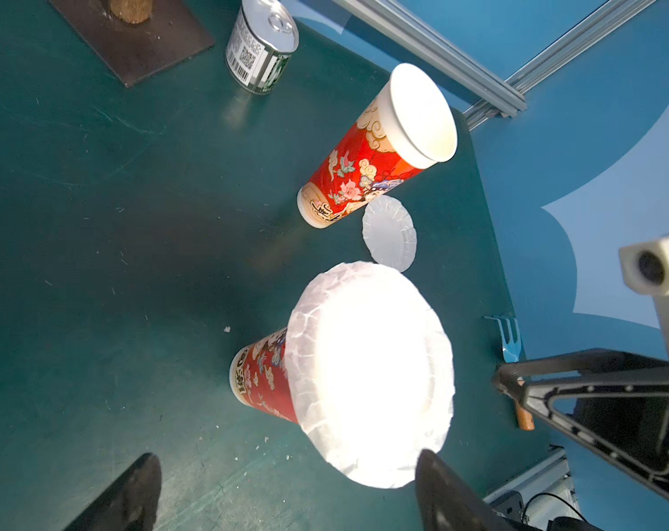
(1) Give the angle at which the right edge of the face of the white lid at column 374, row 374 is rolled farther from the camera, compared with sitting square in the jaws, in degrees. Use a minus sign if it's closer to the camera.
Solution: 23
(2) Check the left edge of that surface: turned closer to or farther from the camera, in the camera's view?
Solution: Closer.
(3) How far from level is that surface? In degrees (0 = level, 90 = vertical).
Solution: 7°.
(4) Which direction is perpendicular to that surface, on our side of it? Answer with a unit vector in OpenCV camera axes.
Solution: x=0.52, y=-0.31, z=-0.80
